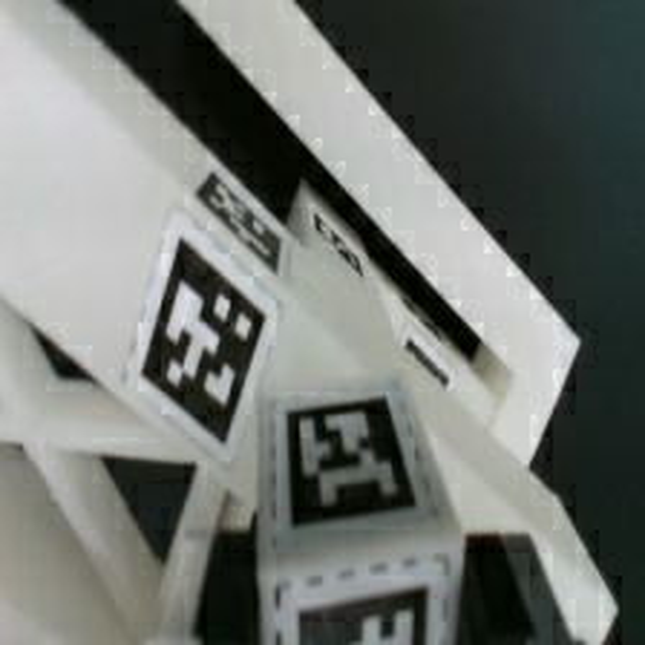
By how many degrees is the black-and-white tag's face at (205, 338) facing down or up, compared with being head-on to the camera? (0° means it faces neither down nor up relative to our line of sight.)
20° down
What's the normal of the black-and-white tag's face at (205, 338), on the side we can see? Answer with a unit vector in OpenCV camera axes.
[0.06, 0.31, -0.95]
